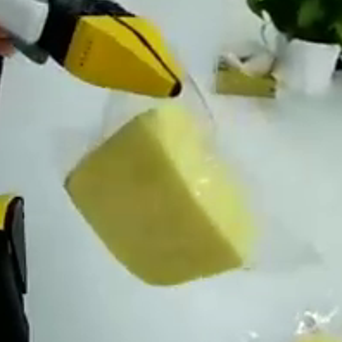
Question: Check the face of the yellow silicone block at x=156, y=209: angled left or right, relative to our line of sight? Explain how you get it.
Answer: Normal (right, down, forward): (-0.40, 0.38, -0.84)
Result: Left.

